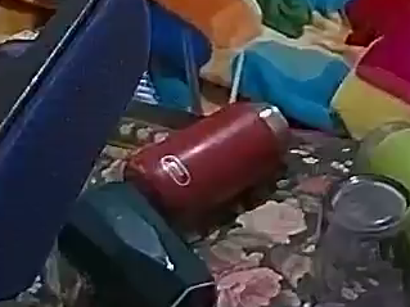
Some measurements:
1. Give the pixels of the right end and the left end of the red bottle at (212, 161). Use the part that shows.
(287, 122) and (136, 198)
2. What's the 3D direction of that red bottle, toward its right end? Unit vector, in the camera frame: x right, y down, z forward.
(0.79, -0.42, 0.44)
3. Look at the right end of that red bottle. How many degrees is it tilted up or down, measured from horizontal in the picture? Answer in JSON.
{"direction": "up", "degrees": 27}
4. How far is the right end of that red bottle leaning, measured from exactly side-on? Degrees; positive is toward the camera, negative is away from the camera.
-27
